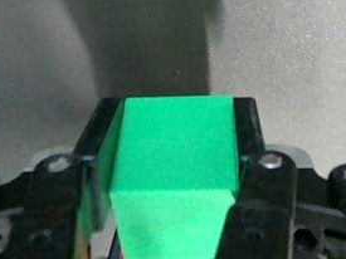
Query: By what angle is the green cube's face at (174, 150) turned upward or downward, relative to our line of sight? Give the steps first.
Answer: Normal (right, down, forward): x=-0.06, y=-0.64, z=-0.77
Result: 38° upward
